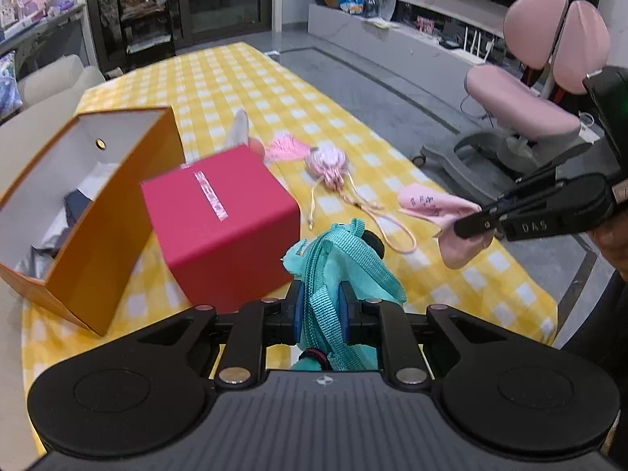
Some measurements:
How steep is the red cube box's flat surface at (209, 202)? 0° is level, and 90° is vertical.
2°
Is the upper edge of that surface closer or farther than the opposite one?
farther
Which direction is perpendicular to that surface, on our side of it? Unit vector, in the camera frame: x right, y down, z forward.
x=0.07, y=-0.62, z=-0.78
